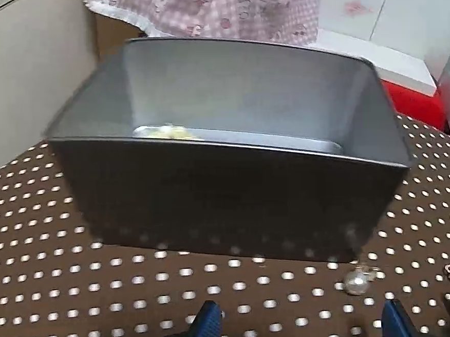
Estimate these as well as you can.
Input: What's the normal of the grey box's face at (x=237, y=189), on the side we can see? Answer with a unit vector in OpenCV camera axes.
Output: (-0.12, 0.70, -0.71)
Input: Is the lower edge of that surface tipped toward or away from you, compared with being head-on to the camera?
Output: Away
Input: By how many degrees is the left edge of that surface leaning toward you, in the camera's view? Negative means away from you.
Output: -8
